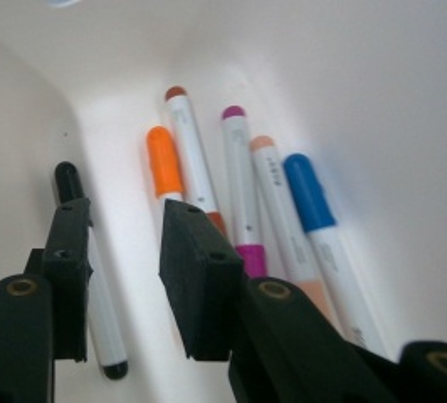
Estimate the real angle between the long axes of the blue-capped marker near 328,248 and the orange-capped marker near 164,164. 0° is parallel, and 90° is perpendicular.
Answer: 5 degrees.
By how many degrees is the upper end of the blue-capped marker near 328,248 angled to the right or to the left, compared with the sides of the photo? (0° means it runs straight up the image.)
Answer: To the left by 21 degrees.
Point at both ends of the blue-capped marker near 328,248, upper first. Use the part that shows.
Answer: 292,154 and 370,356
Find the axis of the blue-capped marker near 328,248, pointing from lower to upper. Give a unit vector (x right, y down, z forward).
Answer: (-0.28, -0.94, 0.17)
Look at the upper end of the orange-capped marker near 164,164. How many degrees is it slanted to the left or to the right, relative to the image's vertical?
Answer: To the left by 12 degrees.
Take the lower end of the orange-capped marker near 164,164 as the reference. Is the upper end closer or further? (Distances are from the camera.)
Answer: Further.
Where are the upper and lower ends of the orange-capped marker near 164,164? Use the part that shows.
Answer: 156,126 and 172,202
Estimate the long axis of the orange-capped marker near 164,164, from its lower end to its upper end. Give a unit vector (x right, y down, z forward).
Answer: (-0.23, -0.95, 0.23)
